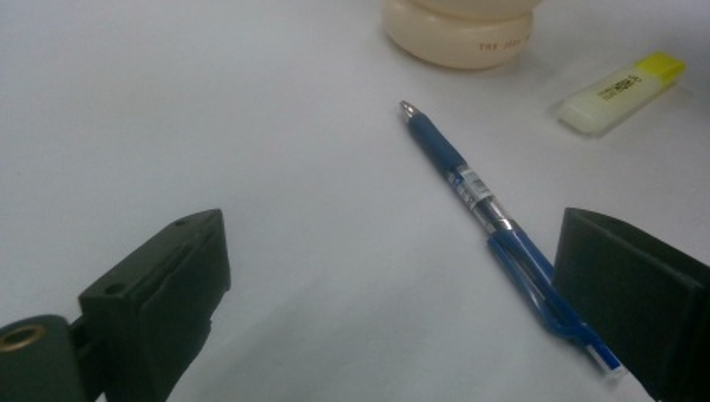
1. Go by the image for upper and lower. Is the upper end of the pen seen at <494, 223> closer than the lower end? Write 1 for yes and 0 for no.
0
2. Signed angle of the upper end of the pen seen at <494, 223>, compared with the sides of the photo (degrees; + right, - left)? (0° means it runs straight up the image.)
-36
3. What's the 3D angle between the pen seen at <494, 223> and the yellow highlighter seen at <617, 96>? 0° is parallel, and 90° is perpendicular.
76 degrees
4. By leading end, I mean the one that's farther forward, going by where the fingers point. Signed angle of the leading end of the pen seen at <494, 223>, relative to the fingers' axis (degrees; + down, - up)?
-37
